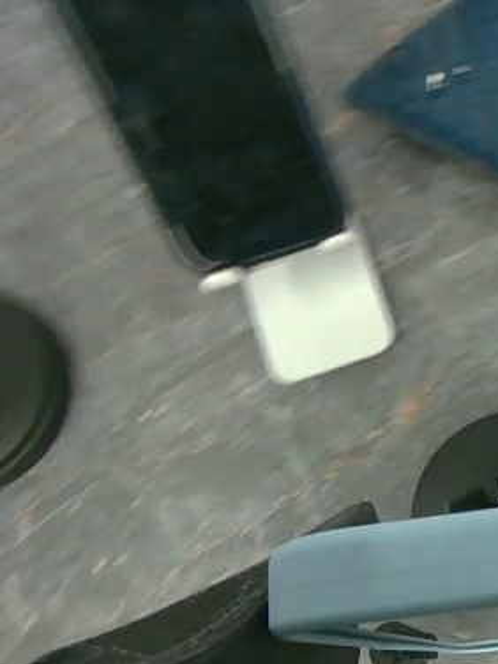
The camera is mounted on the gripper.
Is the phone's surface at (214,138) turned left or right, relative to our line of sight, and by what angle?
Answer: Left by 11 degrees.
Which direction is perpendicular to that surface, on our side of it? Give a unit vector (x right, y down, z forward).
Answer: [-0.15, 0.31, -0.94]
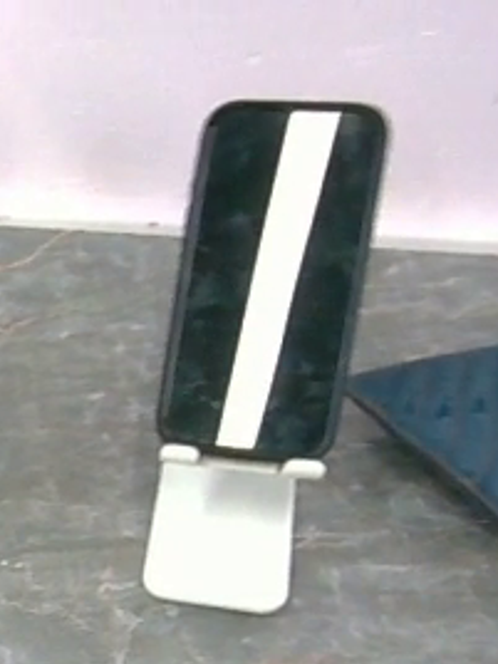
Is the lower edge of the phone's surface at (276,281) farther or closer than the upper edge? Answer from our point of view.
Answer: Closer.
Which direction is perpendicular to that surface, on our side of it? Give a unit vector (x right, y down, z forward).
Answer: [0.04, -0.18, -0.98]
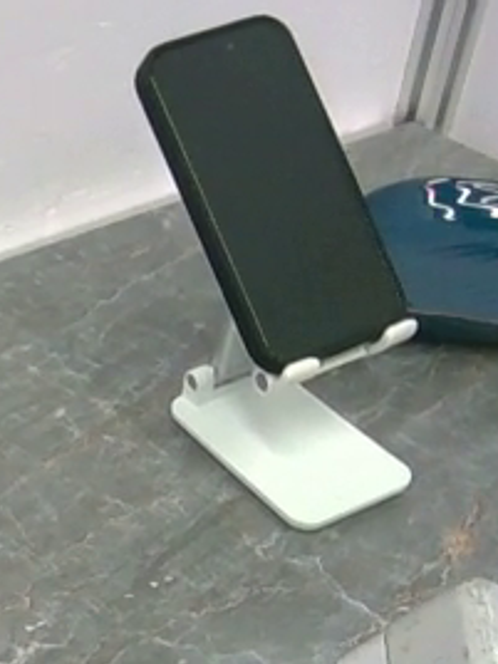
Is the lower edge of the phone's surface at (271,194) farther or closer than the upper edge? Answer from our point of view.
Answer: Closer.
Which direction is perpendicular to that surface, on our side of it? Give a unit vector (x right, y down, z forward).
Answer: [0.44, -0.31, -0.84]
